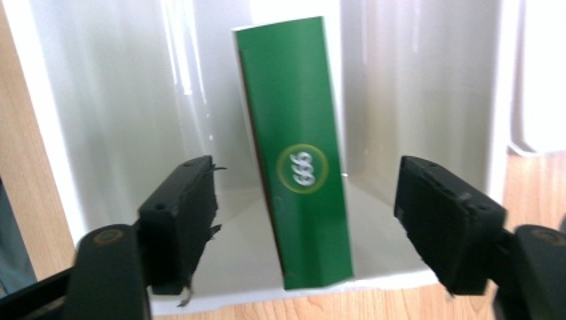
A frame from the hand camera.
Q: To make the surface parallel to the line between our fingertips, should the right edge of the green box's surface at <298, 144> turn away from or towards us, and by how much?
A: 0 deg.
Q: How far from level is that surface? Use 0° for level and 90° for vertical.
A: 4 deg.
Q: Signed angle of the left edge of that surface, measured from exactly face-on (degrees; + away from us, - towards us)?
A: -3
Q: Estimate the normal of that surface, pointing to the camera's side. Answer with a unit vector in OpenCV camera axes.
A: x=0.00, y=0.19, z=-0.98
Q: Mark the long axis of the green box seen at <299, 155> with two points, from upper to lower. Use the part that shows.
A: <276, 22> and <322, 286>
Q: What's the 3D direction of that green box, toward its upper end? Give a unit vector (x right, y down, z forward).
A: x=-0.18, y=-0.97, z=-0.18
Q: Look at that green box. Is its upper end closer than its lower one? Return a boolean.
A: True
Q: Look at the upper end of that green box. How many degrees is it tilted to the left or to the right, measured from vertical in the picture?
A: 10 deg to the left.
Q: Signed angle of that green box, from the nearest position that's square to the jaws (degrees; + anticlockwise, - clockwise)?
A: 11
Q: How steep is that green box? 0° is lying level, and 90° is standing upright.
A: 4 deg.
